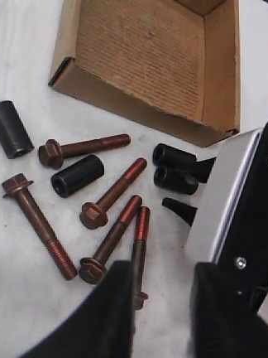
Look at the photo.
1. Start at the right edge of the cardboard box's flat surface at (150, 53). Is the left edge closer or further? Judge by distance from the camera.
closer
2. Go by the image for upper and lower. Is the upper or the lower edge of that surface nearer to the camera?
lower
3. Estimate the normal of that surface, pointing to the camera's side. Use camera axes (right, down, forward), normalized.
x=0.50, y=-0.29, z=-0.81
